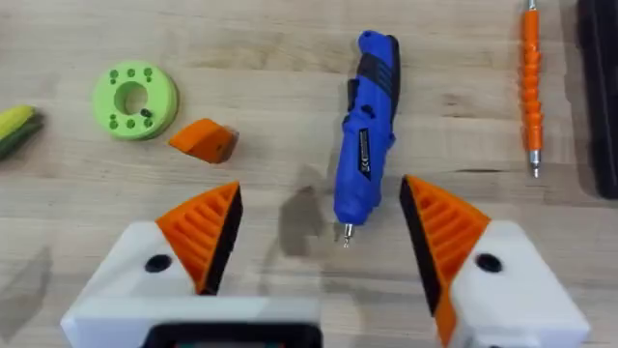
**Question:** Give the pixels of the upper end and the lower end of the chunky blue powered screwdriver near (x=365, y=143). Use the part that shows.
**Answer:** (x=386, y=32) and (x=345, y=246)

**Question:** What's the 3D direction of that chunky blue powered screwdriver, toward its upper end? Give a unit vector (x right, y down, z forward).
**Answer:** x=0.20, y=-0.97, z=0.12

